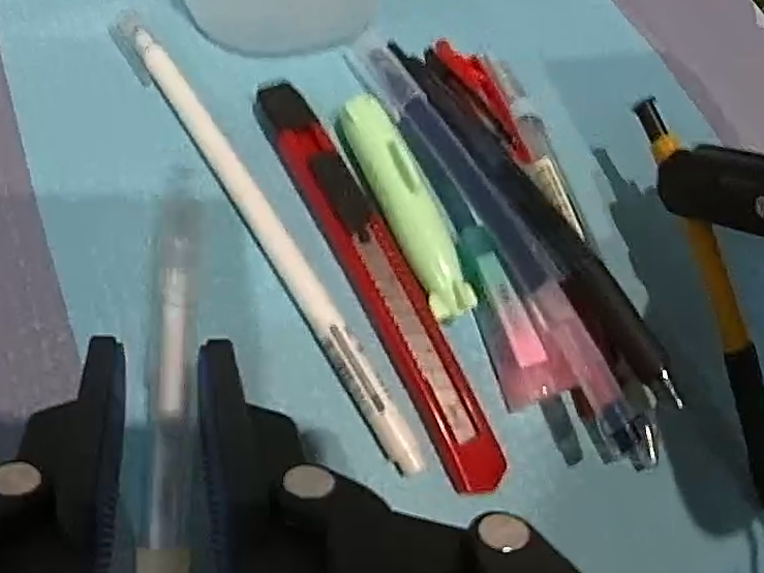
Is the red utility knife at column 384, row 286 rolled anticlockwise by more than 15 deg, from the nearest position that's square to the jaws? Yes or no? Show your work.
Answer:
Ends: upper column 266, row 85; lower column 490, row 491
Axis, lower to upper (right, down, forward): [-0.49, -0.85, 0.19]
Fingers: [-0.33, -0.39, 0.86]
Result: yes
